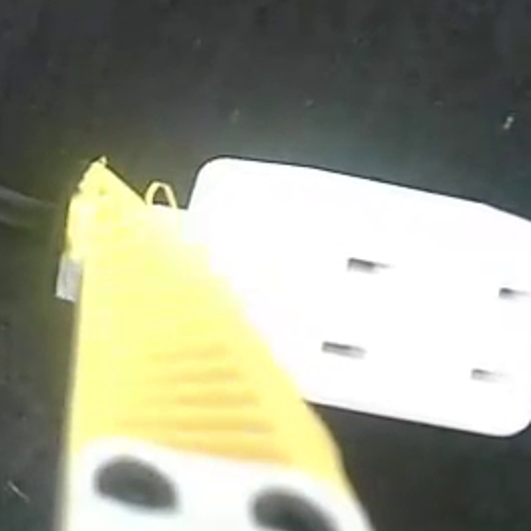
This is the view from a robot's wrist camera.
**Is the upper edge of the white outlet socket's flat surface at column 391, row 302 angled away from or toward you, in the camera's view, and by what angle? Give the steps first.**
Normal (right, down, forward): x=0.38, y=0.28, z=-0.88
Result: toward by 20 deg

